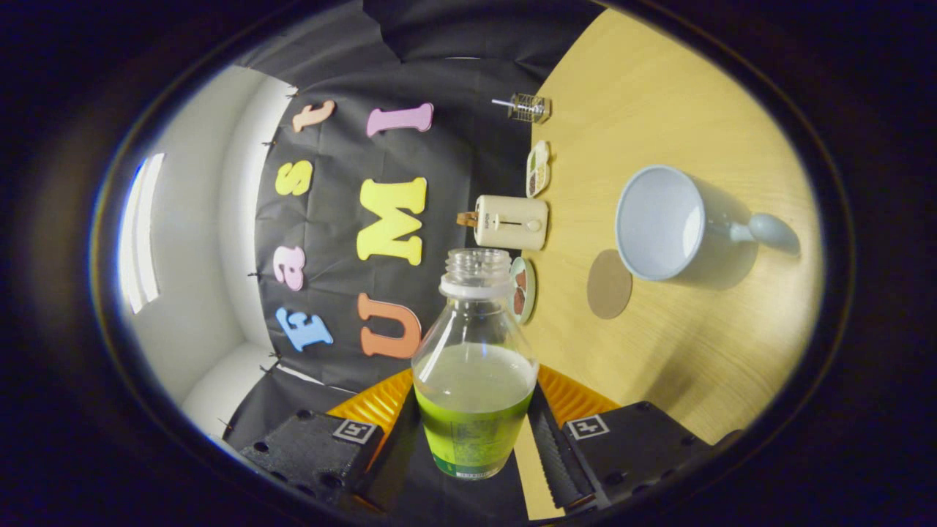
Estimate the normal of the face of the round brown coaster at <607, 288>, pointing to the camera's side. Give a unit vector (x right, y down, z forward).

(-0.99, -0.09, -0.09)

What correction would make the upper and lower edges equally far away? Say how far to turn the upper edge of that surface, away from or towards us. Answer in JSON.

{"turn": "towards", "degrees": 5}

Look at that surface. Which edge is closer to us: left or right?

Right

